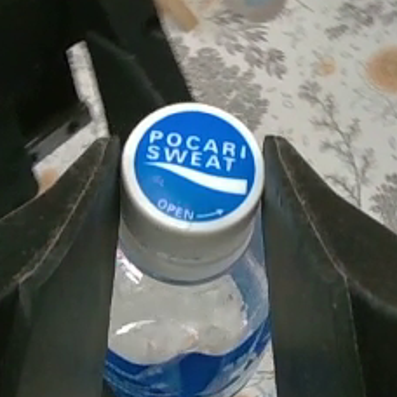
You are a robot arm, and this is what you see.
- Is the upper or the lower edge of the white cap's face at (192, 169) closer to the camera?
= Lower
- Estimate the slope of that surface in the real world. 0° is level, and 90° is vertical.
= 32°
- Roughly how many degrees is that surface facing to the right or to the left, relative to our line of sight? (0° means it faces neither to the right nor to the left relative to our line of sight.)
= Right by 6°
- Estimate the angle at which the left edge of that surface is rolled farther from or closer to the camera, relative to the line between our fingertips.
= Closer by 6°
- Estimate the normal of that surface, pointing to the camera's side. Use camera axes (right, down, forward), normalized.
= x=0.10, y=-0.49, z=-0.87
